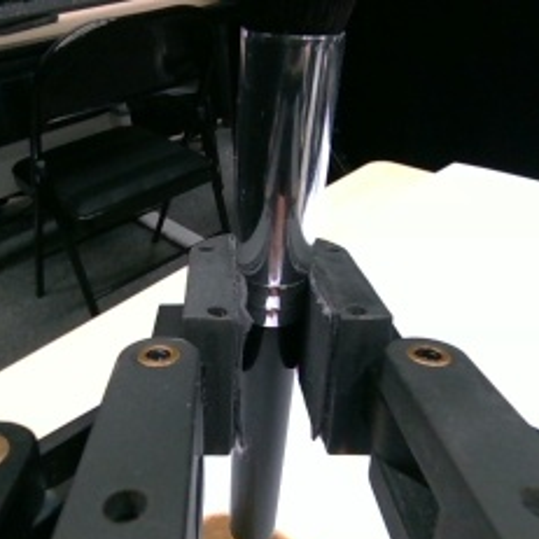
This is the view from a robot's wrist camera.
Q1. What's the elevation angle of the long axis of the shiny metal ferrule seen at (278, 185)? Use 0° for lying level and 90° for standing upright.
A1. 83°.

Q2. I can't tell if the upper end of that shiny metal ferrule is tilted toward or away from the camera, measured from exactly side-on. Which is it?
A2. Toward.

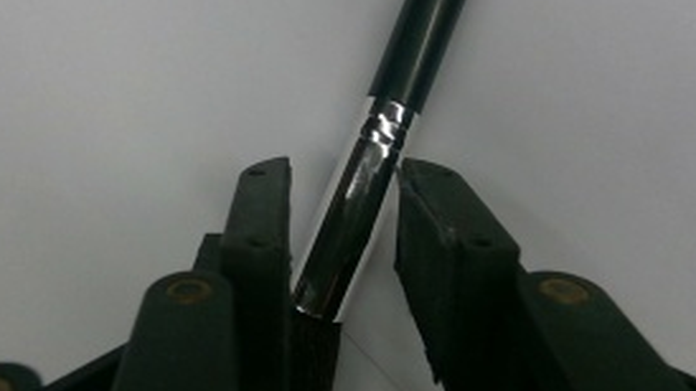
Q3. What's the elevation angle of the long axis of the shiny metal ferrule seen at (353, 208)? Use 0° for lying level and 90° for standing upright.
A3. 2°.

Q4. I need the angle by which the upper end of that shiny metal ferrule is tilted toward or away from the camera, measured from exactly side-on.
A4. Toward by 1°.

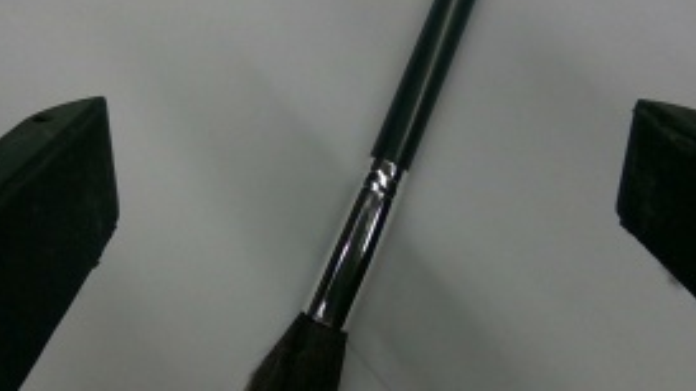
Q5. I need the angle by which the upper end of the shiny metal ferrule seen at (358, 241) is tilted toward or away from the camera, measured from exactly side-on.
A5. Away by 3°.

